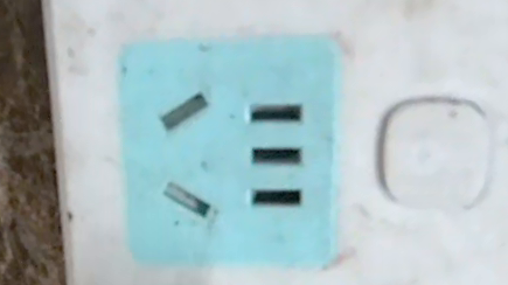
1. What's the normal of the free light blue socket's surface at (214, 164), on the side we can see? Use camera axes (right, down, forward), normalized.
x=-0.05, y=0.23, z=-0.97
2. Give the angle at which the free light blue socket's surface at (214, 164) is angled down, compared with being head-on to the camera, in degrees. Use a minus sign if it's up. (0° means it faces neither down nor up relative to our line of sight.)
15
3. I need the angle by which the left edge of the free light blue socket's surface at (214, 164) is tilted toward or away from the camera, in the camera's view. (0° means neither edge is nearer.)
away from the camera by 6 degrees
